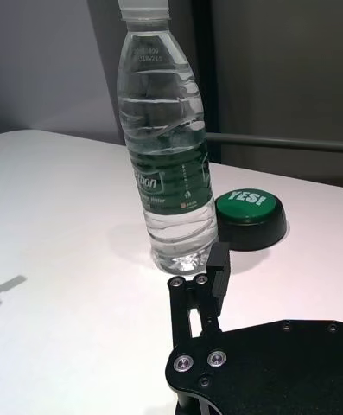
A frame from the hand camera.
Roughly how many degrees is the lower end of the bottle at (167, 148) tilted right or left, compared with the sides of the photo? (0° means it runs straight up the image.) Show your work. Ends: lower (189, 274); upper (142, 0)
Result: 10° right.
